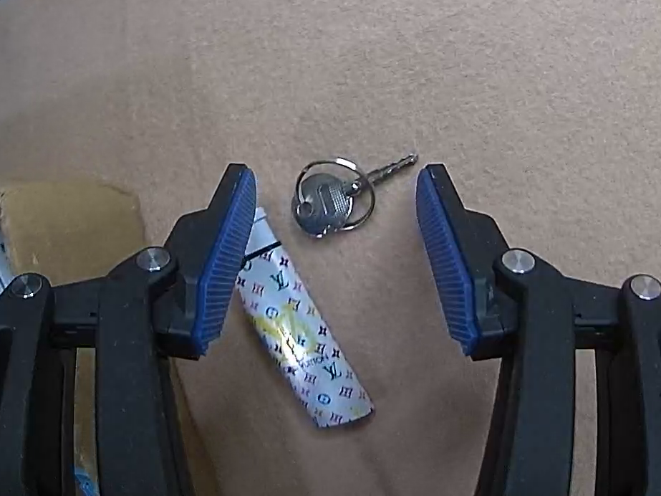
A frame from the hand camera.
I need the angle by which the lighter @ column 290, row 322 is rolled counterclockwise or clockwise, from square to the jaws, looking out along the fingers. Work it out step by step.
Ends: upper column 241, row 212; lower column 345, row 427
Axis, lower to upper (right, down, forward): (-0.40, -0.91, -0.08)
Fingers: (0.01, -0.63, 0.78)
Result: counterclockwise by 28°
